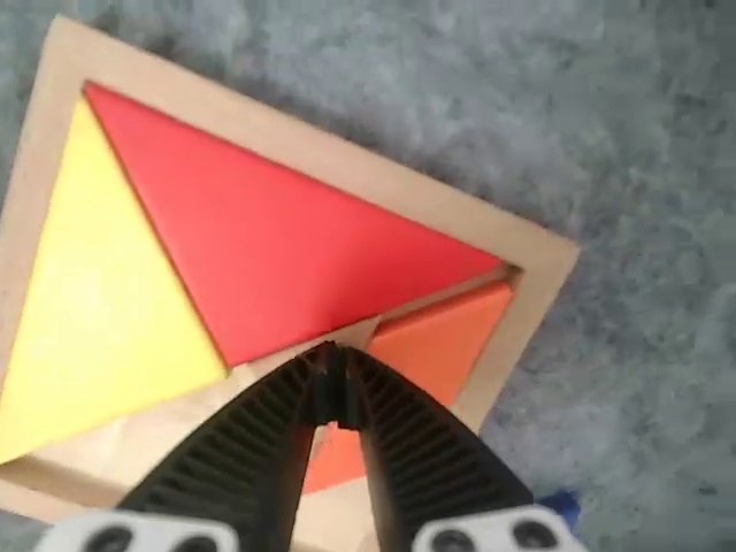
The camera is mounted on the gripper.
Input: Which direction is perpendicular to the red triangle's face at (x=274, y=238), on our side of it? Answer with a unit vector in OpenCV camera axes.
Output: x=0.02, y=0.28, z=-0.96
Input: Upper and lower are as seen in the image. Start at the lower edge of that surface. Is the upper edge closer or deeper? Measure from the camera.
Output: closer
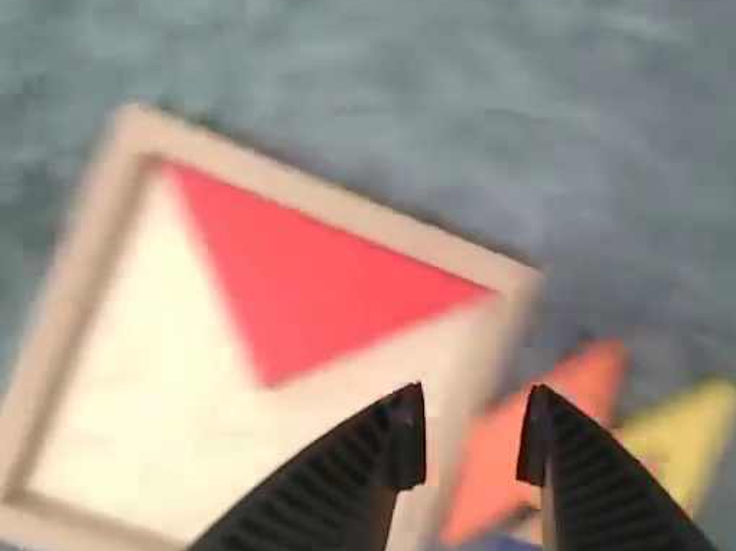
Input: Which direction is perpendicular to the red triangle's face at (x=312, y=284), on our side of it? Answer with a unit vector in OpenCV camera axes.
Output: x=-0.06, y=0.01, z=-1.00
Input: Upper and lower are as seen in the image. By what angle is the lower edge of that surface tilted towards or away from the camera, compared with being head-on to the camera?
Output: 1 degree away
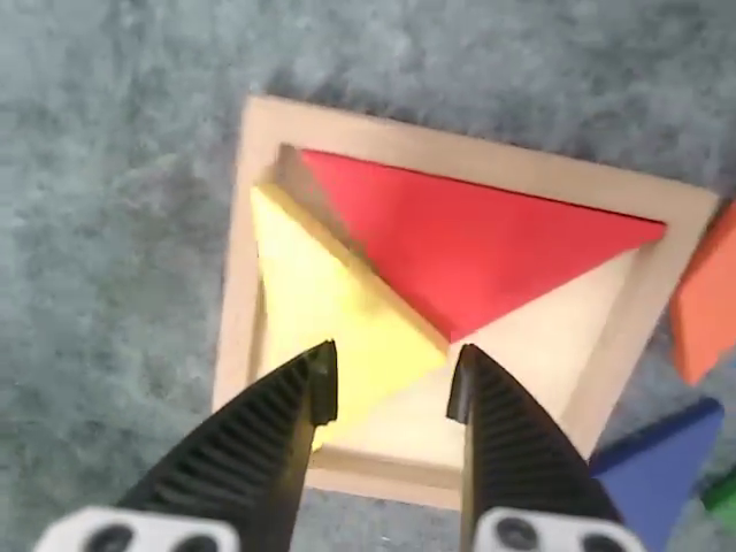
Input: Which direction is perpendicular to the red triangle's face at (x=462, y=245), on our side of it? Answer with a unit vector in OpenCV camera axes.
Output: x=-0.02, y=0.40, z=-0.92
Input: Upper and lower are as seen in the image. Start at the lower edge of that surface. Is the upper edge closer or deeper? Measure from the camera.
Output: closer
